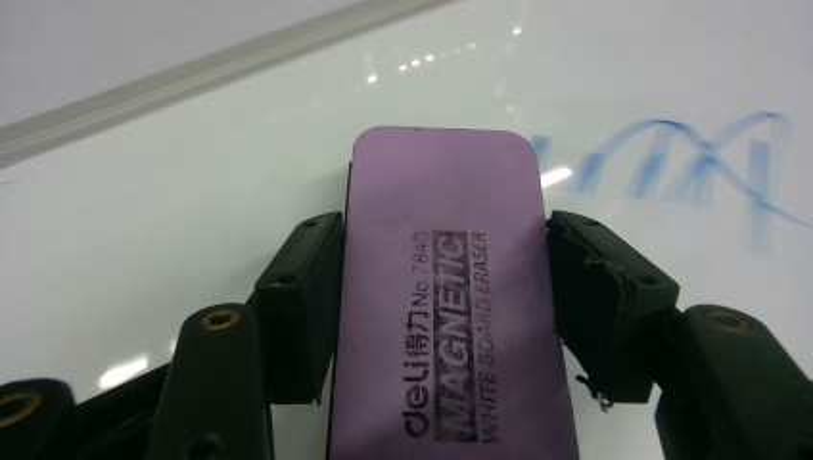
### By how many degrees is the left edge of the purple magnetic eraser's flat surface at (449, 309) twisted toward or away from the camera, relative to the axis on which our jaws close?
Toward by 3°.

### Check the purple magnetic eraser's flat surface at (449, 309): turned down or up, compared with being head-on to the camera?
Up.

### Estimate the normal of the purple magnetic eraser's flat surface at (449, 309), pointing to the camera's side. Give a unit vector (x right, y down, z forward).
[0.04, -0.43, -0.90]

